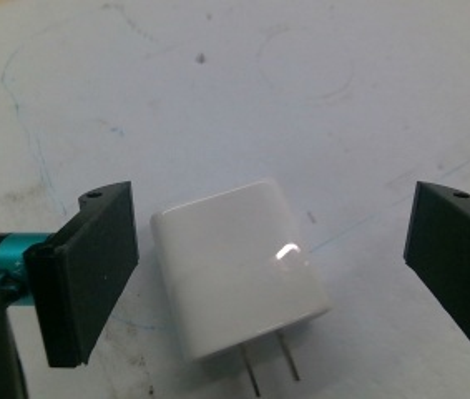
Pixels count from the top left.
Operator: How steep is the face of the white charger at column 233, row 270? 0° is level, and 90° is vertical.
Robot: 1 deg.
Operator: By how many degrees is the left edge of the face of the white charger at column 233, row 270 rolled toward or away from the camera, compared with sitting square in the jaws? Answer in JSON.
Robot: {"direction": "toward", "degrees": 1}
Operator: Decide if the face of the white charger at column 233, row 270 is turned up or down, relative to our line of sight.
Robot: Up.
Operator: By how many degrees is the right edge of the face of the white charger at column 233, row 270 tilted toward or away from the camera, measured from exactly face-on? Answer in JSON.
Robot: {"direction": "none", "degrees": 0}
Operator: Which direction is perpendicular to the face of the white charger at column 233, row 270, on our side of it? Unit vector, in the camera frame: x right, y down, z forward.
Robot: [0.00, -0.44, -0.90]
